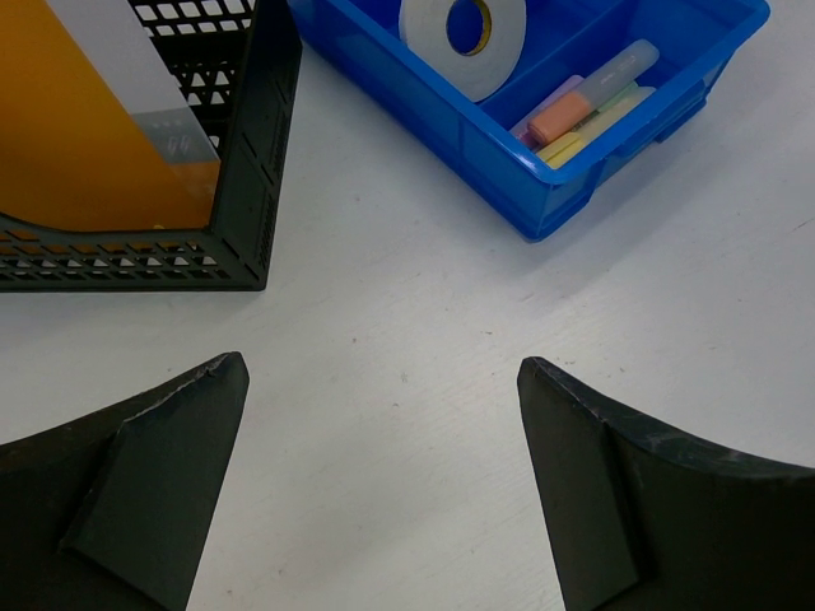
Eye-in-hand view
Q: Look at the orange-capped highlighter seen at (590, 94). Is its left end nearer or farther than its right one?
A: Nearer.
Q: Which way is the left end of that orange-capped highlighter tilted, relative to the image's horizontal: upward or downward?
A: Down.
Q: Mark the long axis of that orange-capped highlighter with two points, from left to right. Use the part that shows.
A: (533, 136) and (654, 45)
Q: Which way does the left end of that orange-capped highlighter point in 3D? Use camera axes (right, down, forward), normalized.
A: (-0.77, 0.61, -0.19)
